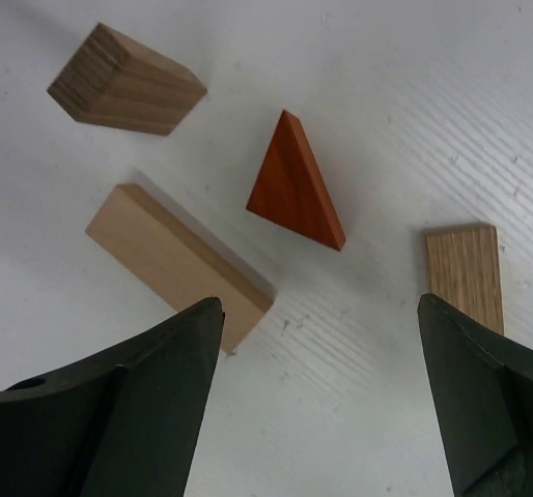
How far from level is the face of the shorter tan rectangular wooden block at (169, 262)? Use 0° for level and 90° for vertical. 1 deg.
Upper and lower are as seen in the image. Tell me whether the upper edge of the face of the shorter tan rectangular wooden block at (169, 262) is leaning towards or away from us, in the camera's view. Towards.
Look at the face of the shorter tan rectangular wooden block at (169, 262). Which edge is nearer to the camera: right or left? Right.
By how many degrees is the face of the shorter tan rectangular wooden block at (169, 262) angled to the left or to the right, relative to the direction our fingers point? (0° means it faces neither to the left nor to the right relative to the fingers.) 9 deg left.
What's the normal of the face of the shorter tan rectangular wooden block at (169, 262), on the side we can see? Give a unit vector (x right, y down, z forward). x=-0.28, y=0.19, z=-0.94
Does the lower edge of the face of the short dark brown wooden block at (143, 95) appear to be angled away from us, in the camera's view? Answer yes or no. Yes.
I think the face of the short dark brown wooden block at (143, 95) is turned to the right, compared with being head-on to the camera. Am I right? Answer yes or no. Yes.
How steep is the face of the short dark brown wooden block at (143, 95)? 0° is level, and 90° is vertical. 90 deg.
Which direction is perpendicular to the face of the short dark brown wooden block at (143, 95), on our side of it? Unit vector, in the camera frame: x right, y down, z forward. x=0.69, y=0.73, z=-0.05
